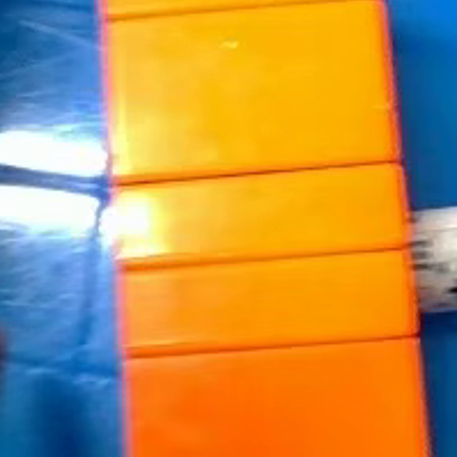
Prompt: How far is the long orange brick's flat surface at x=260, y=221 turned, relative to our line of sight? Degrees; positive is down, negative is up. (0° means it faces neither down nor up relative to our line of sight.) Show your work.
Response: Normal (right, down, forward): x=-0.03, y=-0.26, z=-0.97
Result: -15

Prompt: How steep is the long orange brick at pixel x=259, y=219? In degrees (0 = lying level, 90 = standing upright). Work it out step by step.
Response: Ends: right x=408, y=207; left x=113, y=231
Axis, left to right (right, down, forward): x=1.00, y=-0.08, z=-0.01
Up: x=0.02, y=-0.29, z=-0.96
Result: 3 degrees

